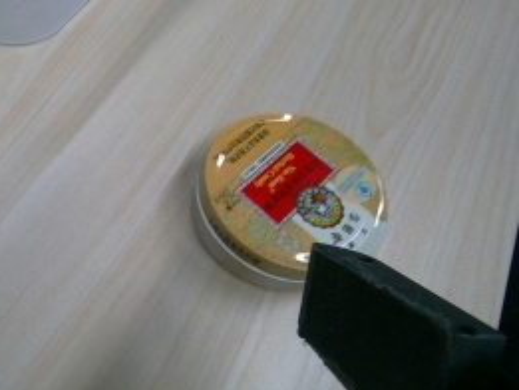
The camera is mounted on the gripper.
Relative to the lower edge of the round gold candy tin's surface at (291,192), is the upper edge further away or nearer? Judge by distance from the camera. further away
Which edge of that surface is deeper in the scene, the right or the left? the right edge
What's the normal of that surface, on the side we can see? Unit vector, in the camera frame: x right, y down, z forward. x=0.35, y=-0.50, z=-0.79
